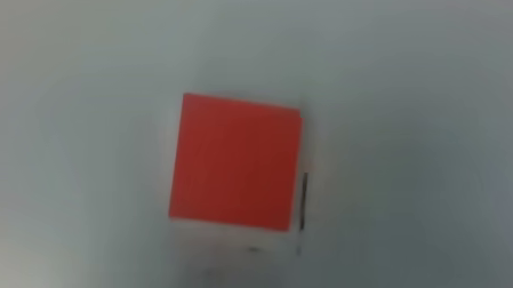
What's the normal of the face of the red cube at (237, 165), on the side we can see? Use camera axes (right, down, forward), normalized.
(0.12, -0.12, -0.99)
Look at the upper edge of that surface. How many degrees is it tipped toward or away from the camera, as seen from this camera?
5° away
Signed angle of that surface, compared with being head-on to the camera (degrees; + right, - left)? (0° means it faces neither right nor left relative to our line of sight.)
5
